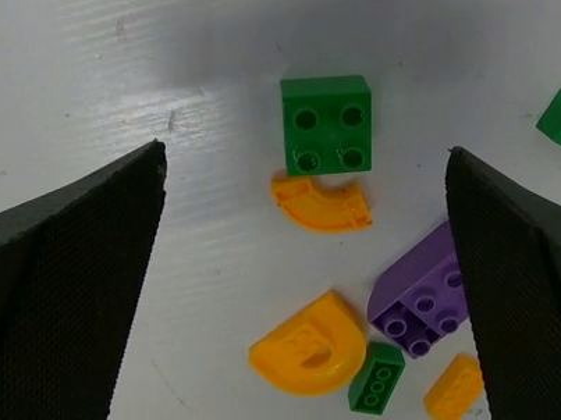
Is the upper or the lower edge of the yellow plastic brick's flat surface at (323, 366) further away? Lower.
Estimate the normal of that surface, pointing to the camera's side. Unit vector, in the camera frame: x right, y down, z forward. x=0.00, y=0.48, z=-0.88
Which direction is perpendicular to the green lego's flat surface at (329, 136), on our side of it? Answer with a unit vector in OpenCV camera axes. x=0.05, y=0.49, z=-0.87
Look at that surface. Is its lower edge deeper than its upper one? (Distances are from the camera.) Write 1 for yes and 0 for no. 1
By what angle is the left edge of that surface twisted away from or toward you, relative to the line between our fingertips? Toward by 8°.
